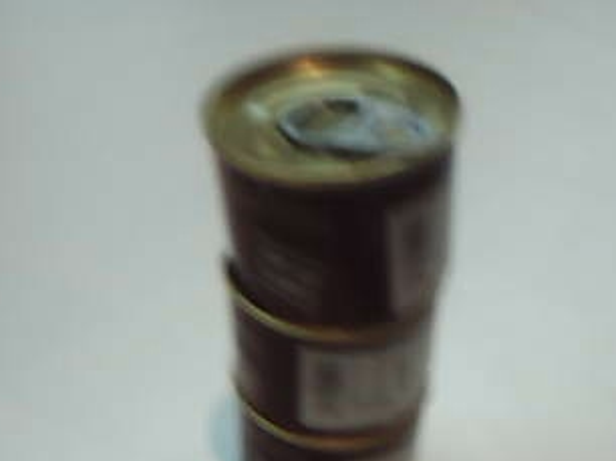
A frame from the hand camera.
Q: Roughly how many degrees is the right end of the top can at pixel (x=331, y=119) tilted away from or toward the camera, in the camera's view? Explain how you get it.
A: Ends: right (x=458, y=107); left (x=205, y=130)
Axis, left to right (right, down, forward): [0.99, -0.10, 0.07]
Result: 6 degrees away from the camera
